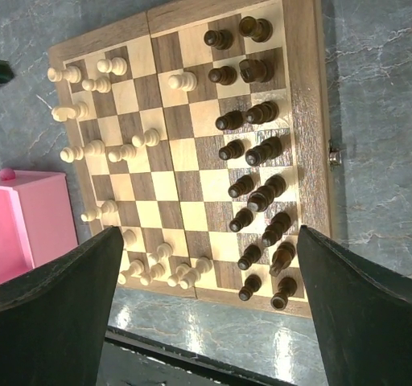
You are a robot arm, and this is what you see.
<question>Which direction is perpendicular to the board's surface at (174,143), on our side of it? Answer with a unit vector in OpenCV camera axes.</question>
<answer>x=-0.48, y=0.28, z=-0.83</answer>
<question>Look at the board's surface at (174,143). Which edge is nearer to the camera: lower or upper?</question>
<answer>the upper edge</answer>
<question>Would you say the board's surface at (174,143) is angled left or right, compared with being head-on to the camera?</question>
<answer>left</answer>
